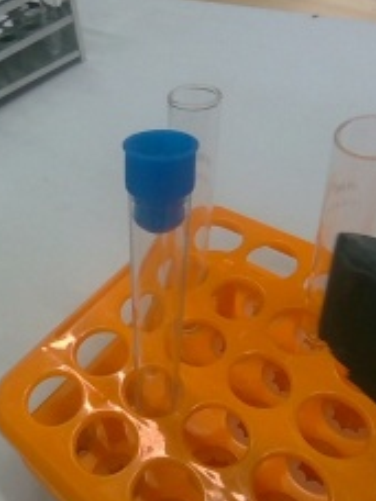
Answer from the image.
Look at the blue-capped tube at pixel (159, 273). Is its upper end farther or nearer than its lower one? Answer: nearer
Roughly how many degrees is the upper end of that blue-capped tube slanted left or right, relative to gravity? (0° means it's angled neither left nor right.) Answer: 6° right
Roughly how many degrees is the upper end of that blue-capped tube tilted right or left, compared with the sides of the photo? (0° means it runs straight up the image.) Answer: 2° right
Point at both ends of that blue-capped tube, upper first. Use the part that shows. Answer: (163, 130) and (154, 417)
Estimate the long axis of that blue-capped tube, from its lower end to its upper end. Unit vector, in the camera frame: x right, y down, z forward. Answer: x=0.06, y=-0.79, z=-0.61
